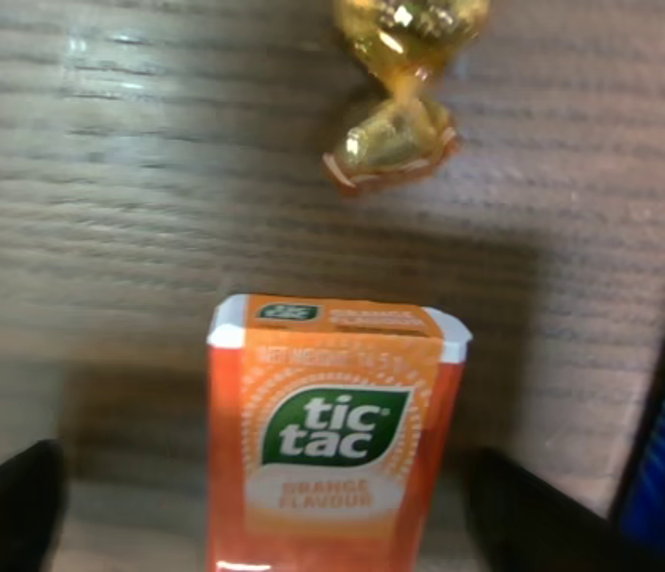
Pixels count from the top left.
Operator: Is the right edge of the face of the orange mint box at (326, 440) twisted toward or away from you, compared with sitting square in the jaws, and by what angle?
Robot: Away by 3°.
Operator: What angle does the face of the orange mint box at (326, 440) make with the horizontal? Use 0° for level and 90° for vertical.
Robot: 0°.
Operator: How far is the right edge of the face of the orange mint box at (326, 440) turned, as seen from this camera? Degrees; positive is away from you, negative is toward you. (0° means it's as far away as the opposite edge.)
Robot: 7
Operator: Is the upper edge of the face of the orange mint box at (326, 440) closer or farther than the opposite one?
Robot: Closer.
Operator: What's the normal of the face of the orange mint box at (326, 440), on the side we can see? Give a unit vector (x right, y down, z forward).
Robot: x=0.12, y=0.31, z=-0.94
